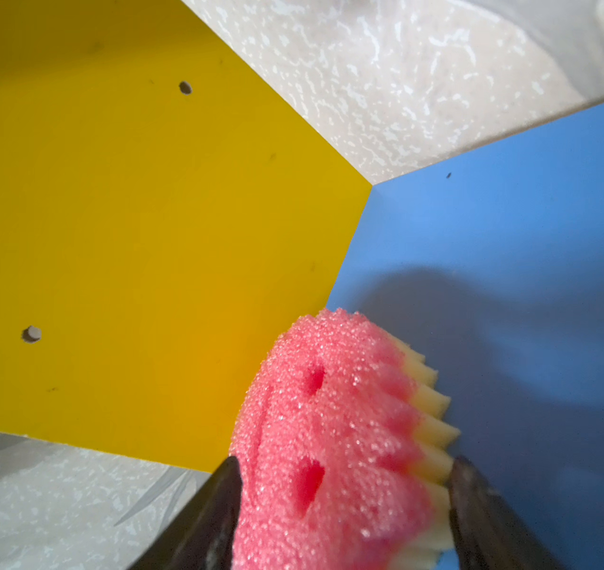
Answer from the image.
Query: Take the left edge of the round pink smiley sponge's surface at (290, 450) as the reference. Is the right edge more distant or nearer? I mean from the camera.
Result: nearer
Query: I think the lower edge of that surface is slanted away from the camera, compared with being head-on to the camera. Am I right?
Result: no
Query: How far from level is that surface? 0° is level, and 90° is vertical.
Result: 4 degrees
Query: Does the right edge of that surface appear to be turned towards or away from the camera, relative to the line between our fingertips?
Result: towards
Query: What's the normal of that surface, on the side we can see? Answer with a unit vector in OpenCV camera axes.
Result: x=-0.73, y=-0.51, z=-0.46
